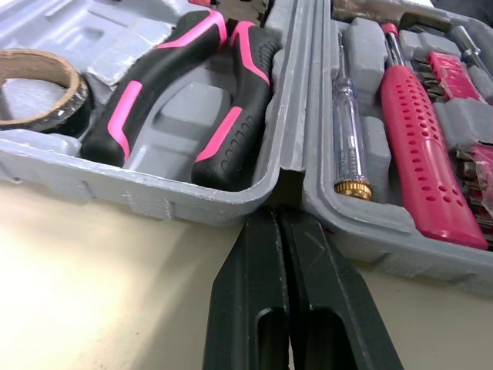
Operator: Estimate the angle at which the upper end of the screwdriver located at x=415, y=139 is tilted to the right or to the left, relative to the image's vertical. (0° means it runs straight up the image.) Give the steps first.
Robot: Ends: upper x=382, y=25; lower x=447, y=254
Result: 16 degrees to the left
